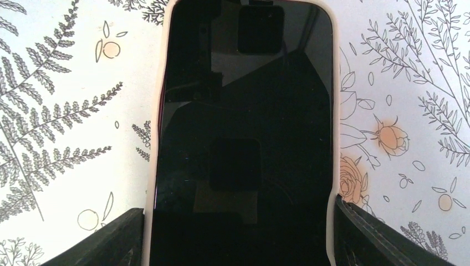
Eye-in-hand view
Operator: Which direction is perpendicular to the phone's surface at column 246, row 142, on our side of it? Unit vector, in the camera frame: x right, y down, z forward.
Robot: [0.08, -0.12, -0.99]
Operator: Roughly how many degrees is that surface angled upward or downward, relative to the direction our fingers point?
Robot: 32° up
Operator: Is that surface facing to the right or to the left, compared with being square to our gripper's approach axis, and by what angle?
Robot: 8° right
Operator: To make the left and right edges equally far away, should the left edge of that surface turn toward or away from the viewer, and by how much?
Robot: Turn it 7° away from the viewer
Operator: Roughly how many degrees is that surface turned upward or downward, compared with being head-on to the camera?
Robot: 5° up
